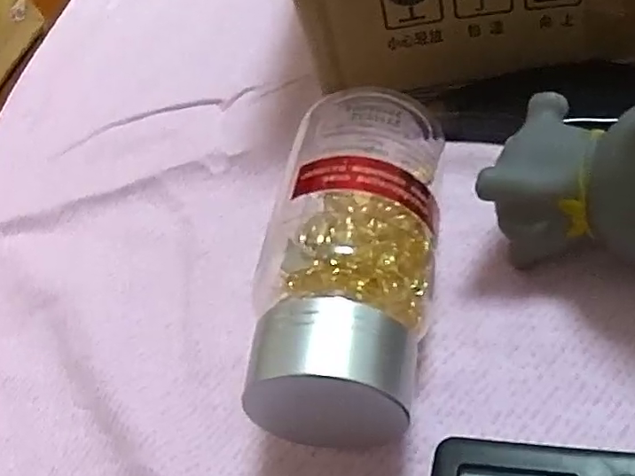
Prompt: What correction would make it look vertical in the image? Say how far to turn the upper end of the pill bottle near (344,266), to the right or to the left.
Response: turn it to the left by 9°

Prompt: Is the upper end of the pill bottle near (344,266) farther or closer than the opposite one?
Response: farther

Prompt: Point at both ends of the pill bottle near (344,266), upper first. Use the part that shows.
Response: (376,88) and (322,446)

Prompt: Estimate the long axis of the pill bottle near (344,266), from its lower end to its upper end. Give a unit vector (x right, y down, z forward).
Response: x=0.14, y=-0.82, z=0.55

